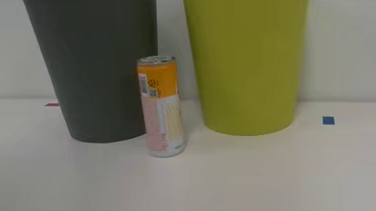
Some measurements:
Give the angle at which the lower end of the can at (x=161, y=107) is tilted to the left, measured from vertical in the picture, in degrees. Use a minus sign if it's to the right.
-7
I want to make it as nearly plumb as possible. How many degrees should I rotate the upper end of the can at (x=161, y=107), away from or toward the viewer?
Turn it away from the viewer by 1°
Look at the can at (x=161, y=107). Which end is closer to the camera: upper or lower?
The upper end
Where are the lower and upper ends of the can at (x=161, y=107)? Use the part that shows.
(x=167, y=156) and (x=155, y=56)
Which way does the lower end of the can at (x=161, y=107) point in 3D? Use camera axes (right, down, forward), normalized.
(0.07, 0.94, 0.32)
